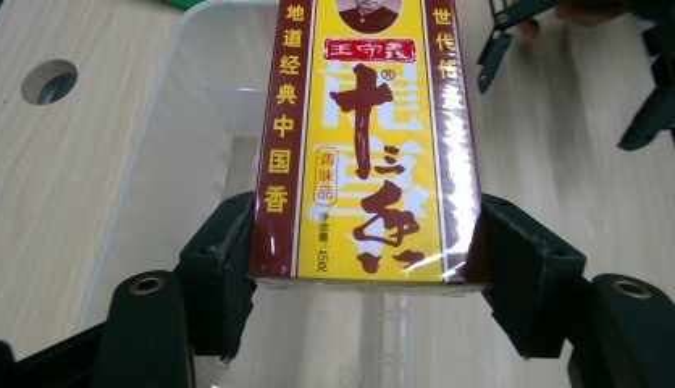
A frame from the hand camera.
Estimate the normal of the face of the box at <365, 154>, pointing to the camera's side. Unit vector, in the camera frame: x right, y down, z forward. (-0.01, -0.34, -0.94)
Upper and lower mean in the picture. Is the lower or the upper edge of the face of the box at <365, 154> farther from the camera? the upper edge
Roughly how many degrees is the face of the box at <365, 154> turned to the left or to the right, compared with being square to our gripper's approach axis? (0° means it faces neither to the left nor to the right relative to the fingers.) 2° to the left
